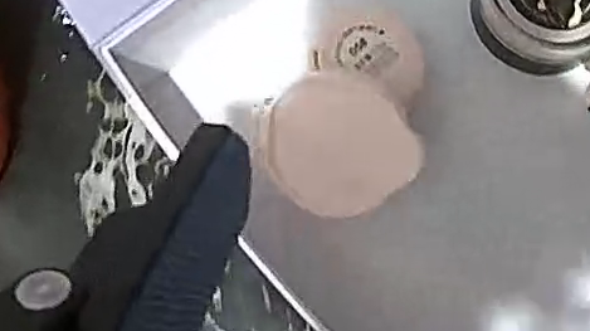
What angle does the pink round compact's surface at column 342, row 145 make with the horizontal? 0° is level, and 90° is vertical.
31 deg.
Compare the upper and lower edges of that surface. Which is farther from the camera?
The lower edge.
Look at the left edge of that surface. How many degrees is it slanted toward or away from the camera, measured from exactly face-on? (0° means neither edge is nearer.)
Away from the camera by 6 deg.
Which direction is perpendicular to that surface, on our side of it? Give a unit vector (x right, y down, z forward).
[-0.17, 0.30, -0.94]
